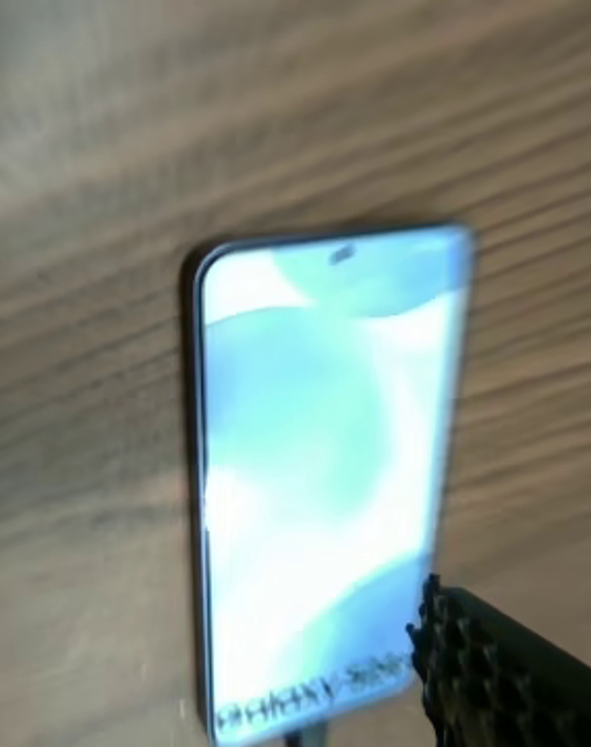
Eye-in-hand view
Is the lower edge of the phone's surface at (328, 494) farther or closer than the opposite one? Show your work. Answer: Normal (right, down, forward): x=0.48, y=0.37, z=-0.79
Result: farther
